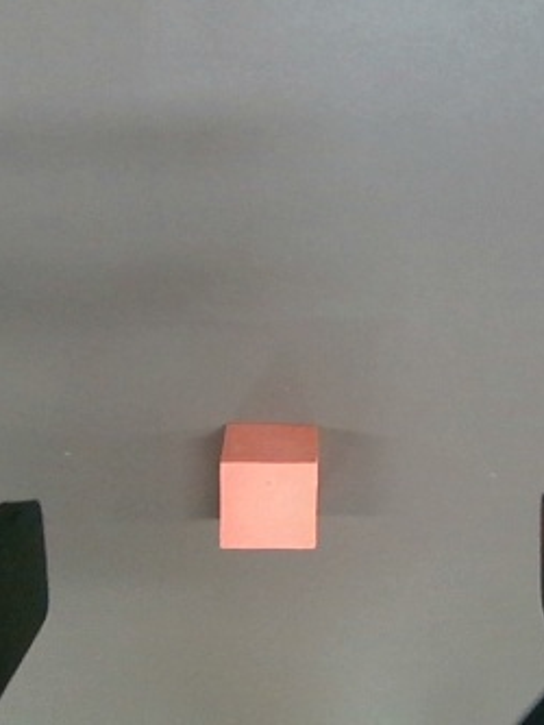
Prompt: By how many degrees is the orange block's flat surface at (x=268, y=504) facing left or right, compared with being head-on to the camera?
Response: left by 2 deg

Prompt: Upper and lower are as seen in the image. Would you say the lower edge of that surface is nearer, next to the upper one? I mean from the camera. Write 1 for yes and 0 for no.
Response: 0

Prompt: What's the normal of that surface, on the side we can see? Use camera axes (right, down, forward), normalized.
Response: (-0.03, 0.34, -0.94)

